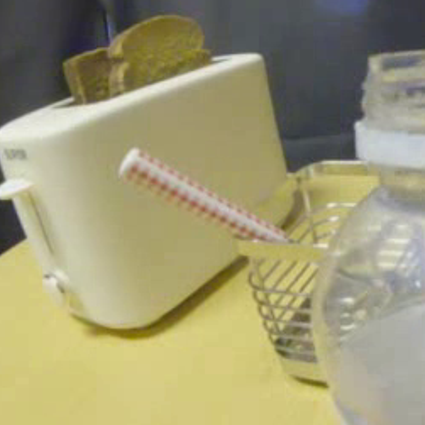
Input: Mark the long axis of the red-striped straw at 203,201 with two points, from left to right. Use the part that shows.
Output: 124,158 and 285,243
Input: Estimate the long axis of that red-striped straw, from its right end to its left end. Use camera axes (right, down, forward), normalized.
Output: (-0.85, -0.48, -0.22)
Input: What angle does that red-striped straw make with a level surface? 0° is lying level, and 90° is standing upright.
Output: 47 degrees
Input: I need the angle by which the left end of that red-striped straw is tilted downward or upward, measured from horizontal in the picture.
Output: 28 degrees up
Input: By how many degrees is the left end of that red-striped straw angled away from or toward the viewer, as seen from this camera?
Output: 12 degrees toward
